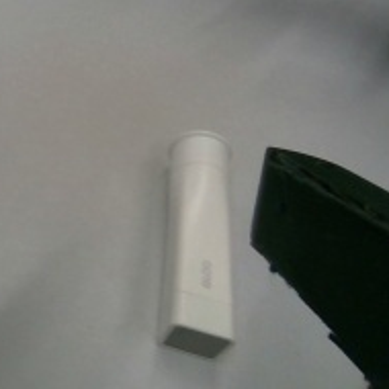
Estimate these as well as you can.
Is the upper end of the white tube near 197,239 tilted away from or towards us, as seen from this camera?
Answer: away
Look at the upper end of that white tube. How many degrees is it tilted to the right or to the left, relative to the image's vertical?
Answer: 0 degrees
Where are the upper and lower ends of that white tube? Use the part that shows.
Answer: 197,132 and 198,355
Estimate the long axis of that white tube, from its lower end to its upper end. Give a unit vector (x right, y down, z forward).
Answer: (0.02, -0.77, 0.64)
